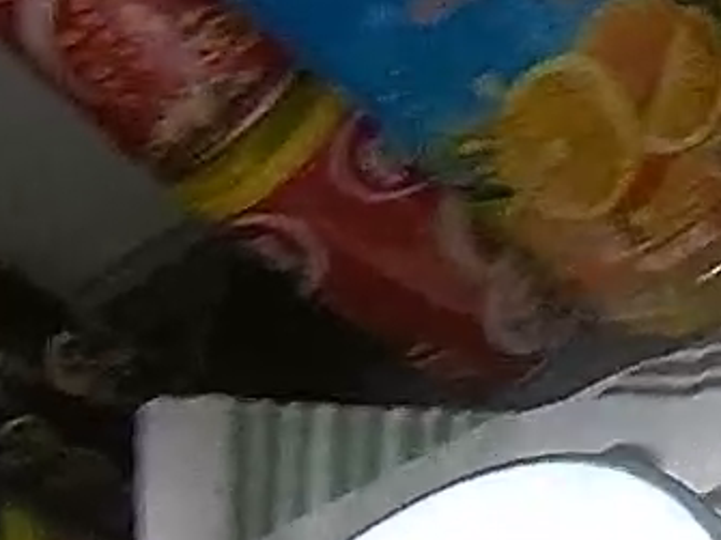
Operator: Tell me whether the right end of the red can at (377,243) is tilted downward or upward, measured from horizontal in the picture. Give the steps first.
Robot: Ends: right (534,366); left (222,120)
Result: down
